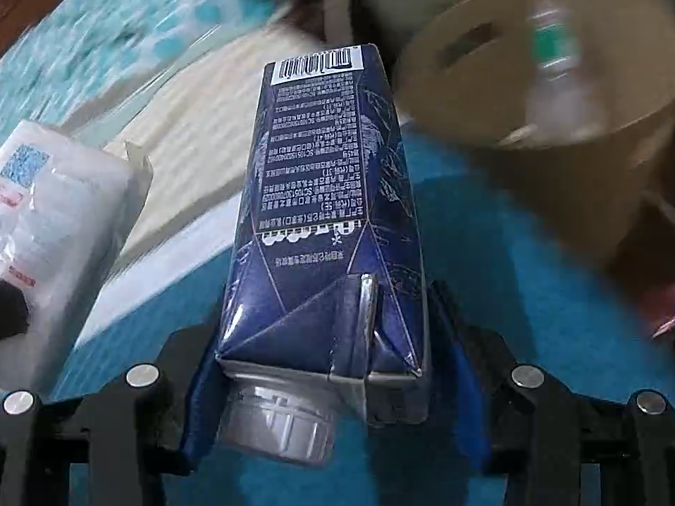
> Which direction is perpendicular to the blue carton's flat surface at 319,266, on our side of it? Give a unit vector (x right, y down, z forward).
(-0.15, -0.50, -0.85)
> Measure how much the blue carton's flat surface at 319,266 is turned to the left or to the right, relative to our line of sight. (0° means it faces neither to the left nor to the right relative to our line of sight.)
12 degrees left
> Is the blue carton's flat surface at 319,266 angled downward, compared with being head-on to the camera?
no
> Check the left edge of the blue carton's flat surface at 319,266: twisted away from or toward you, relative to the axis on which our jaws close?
away
